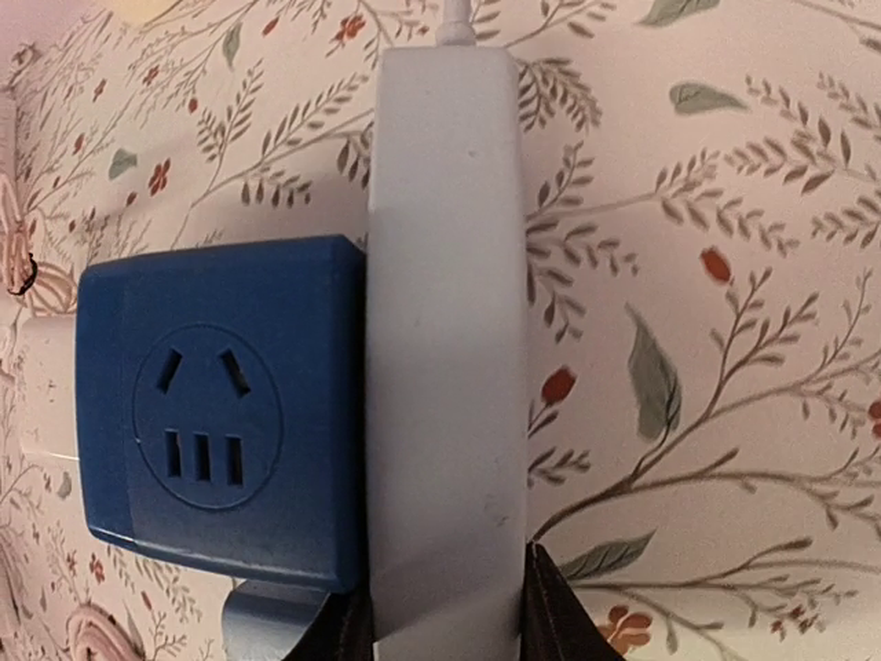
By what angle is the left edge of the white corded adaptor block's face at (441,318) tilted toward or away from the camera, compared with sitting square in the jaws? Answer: Away from the camera by 1 degree.
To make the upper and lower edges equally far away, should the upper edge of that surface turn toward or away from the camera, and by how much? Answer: Turn it toward the camera by 8 degrees.
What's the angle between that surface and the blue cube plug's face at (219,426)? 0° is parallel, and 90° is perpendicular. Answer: 5 degrees.
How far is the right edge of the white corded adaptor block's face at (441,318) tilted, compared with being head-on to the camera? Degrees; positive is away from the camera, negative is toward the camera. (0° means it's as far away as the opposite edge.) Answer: -2
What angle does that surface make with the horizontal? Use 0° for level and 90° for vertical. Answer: 18 degrees.
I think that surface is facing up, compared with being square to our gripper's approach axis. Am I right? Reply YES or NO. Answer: YES
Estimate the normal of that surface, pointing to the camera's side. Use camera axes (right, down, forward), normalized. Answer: (-0.03, -0.11, -0.99)
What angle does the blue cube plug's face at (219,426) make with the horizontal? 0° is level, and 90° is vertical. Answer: 14 degrees.
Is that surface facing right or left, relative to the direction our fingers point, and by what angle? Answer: Left by 6 degrees.
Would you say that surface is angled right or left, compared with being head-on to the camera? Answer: Left.
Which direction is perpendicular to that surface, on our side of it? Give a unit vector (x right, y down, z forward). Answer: (-0.11, -0.09, -0.99)
